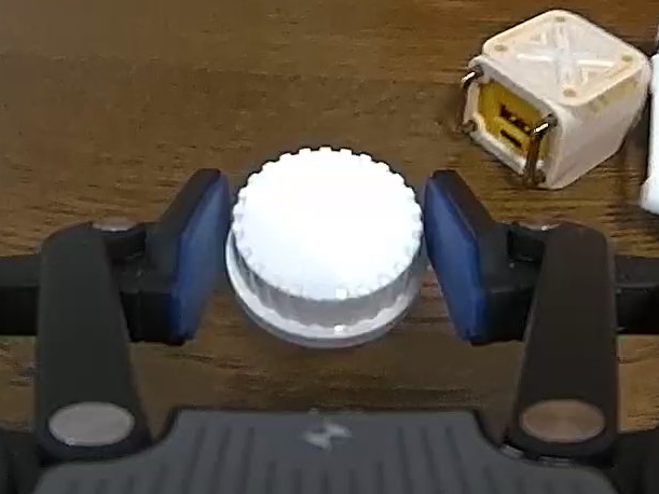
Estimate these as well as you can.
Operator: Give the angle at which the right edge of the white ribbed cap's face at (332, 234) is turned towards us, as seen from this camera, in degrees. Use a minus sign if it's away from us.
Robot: 3
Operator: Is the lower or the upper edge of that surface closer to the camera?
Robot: Lower.
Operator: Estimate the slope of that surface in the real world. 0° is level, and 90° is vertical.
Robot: 6 deg.
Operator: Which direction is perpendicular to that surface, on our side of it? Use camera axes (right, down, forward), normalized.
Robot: x=-0.04, y=-0.58, z=-0.81
